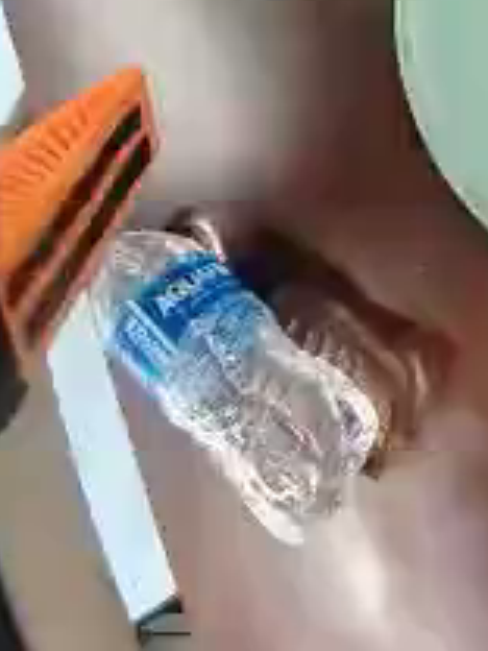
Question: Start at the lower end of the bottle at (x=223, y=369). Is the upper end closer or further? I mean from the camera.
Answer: further

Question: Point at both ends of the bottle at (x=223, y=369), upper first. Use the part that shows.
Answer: (x=110, y=245) and (x=343, y=500)

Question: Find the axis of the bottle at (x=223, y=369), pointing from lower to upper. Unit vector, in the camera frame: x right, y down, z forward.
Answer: (-0.67, -0.64, 0.39)

